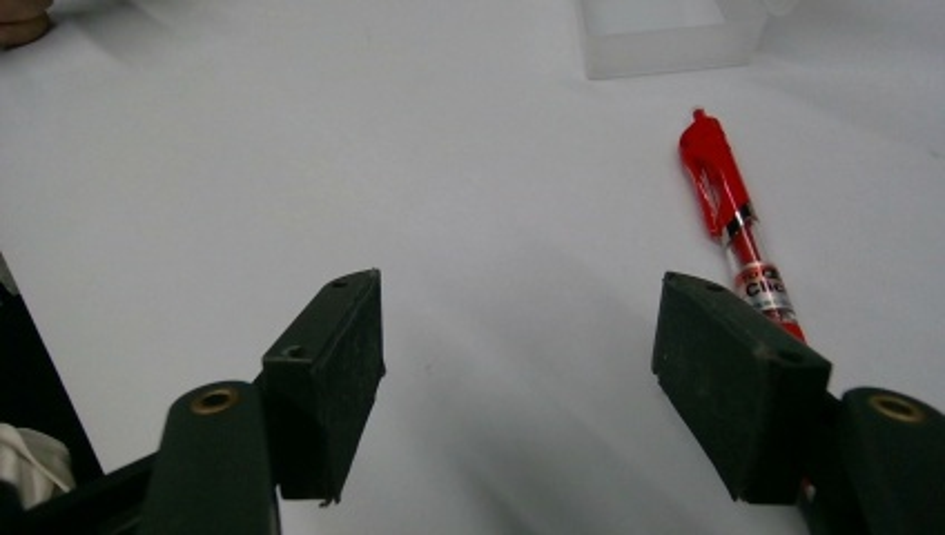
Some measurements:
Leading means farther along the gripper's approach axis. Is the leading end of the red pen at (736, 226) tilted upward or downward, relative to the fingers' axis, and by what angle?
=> 36 degrees up
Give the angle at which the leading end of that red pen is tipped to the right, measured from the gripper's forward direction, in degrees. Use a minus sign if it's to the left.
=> 1
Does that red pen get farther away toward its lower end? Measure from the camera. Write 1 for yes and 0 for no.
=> 0
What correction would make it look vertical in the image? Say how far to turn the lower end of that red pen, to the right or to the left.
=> turn it 23 degrees left
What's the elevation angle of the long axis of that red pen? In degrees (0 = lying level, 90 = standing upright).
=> 0 degrees
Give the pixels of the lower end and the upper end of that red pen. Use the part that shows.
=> (784, 344) and (689, 113)
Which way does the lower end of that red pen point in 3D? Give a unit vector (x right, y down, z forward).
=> x=-0.01, y=0.81, z=-0.59
